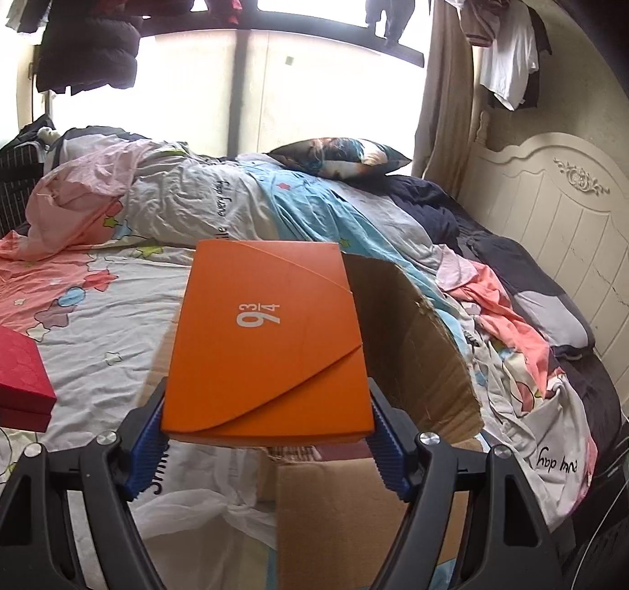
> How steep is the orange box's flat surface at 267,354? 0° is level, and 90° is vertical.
14°
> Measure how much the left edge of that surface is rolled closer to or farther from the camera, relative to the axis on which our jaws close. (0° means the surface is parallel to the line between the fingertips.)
0°
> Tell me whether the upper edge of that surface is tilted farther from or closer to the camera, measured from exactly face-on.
farther
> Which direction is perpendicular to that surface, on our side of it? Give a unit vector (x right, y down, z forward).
[0.14, -0.63, -0.77]
